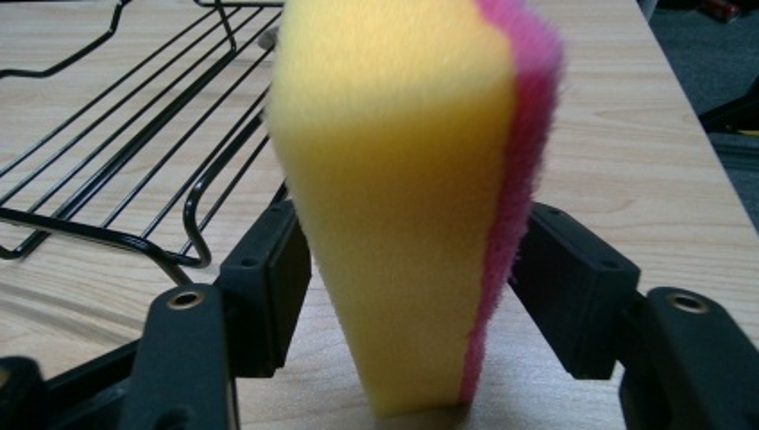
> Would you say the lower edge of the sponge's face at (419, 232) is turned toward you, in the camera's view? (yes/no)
No.
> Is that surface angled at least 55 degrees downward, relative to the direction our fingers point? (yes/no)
No.
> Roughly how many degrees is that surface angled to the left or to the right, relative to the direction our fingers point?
To the right by 2 degrees.
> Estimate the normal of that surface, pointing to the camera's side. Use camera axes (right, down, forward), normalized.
x=0.03, y=0.75, z=-0.66
